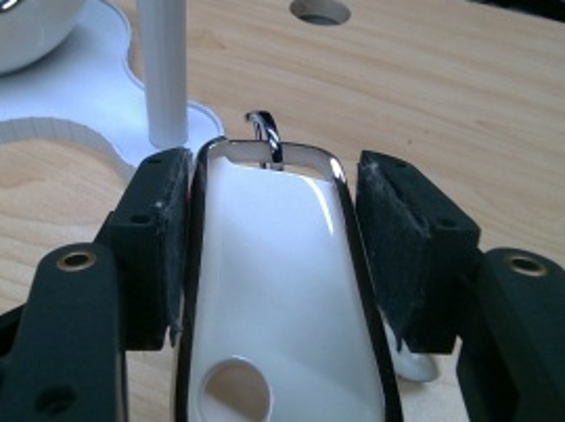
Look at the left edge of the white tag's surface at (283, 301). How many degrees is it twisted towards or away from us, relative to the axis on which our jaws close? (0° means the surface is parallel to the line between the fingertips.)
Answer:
1° towards
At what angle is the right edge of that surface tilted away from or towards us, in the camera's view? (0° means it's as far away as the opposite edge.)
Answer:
7° away
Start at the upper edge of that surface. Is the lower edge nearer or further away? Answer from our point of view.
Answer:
Nearer
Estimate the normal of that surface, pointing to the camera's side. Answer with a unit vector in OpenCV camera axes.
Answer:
[0.11, -0.59, -0.80]
